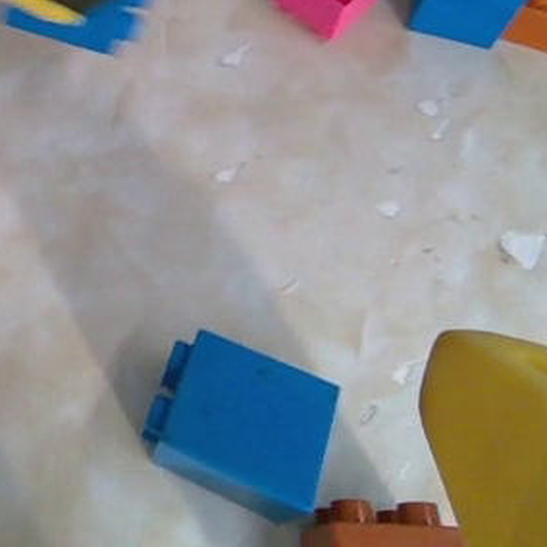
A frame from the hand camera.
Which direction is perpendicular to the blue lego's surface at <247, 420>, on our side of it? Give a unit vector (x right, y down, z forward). [0.20, -0.35, -0.92]
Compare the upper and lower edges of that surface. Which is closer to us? The lower edge.
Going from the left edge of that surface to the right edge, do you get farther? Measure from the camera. Yep.
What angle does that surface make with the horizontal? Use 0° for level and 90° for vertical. 2°.
